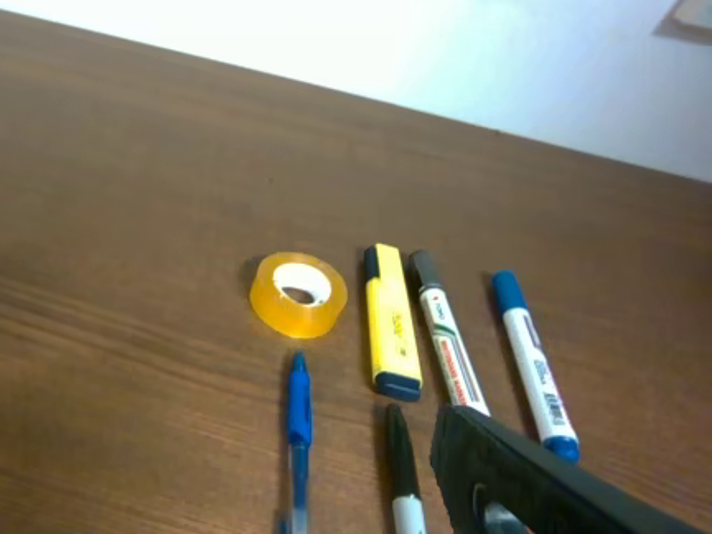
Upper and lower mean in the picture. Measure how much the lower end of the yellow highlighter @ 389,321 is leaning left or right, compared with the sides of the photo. right by 7°
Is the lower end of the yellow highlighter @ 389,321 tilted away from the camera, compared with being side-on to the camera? no
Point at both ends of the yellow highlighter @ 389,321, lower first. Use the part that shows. 400,401 and 379,244
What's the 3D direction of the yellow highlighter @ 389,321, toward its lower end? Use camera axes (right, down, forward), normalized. x=0.04, y=0.66, z=-0.75
